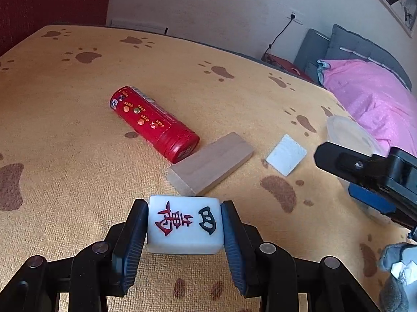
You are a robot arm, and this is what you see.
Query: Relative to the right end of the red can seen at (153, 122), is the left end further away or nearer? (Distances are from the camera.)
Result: Further away
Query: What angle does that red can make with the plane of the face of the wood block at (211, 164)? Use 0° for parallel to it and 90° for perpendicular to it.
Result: 1°
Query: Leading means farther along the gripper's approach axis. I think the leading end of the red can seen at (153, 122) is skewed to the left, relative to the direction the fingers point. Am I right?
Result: Yes
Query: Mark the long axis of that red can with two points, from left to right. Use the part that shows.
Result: (117, 90) and (189, 155)
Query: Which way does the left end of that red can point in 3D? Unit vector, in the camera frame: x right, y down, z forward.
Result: [-0.73, -0.64, 0.25]
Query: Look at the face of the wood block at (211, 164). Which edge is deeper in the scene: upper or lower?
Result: Upper
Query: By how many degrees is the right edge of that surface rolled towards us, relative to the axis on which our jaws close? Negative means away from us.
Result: -15
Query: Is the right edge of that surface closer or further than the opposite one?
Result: Further
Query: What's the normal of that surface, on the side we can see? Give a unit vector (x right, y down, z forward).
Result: [0.36, -0.64, -0.68]
